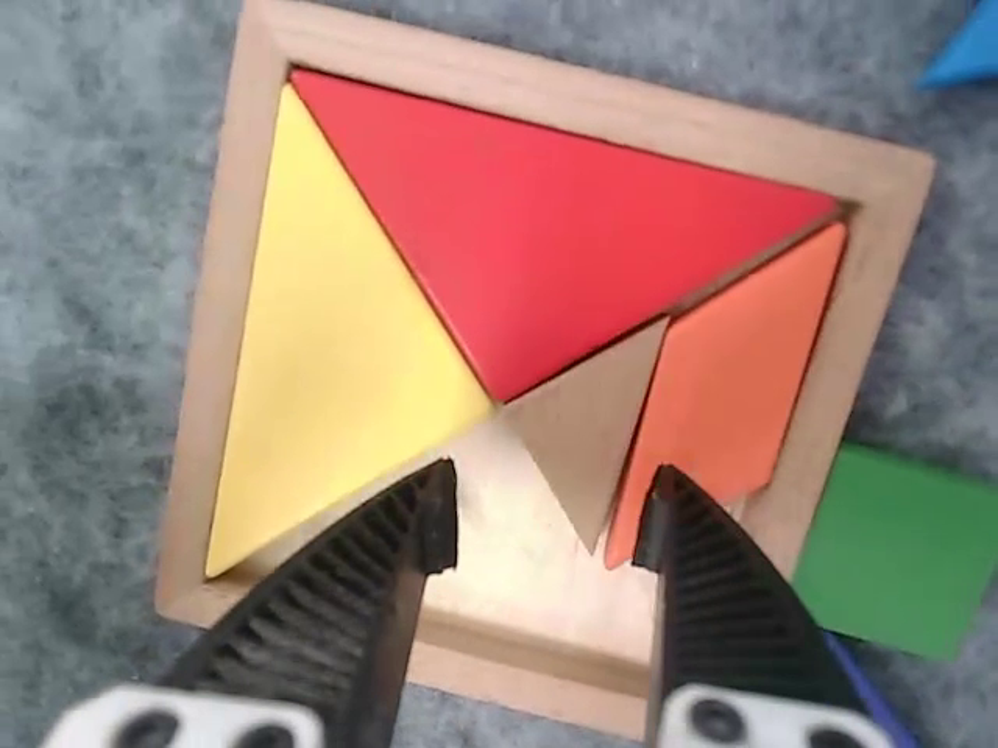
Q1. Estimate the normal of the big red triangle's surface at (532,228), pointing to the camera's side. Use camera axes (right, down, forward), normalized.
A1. [-0.08, 0.20, -0.98]

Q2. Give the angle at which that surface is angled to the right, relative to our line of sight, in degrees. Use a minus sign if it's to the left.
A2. -2

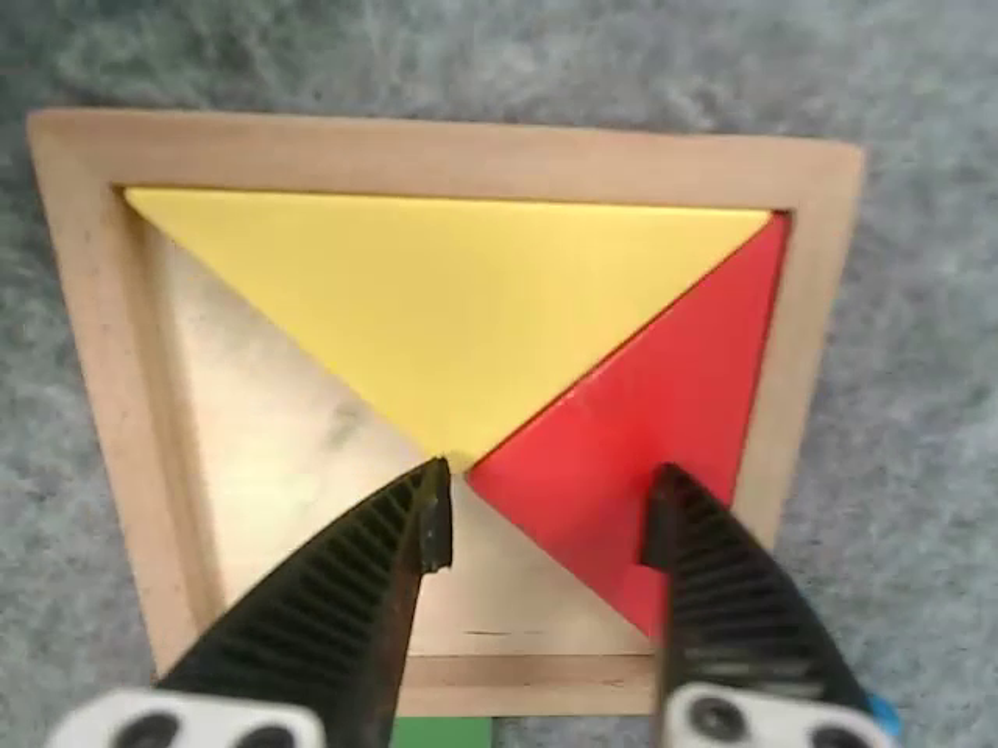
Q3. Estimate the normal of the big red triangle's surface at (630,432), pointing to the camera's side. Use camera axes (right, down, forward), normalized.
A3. [0.11, 0.43, -0.89]

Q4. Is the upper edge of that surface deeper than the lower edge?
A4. no

